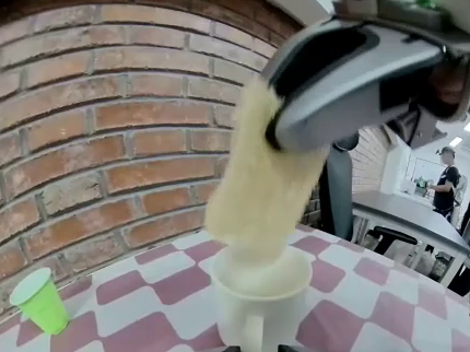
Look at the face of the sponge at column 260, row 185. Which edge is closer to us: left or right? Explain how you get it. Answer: Normal (right, down, forward): x=0.39, y=0.18, z=-0.90
Result: the left edge
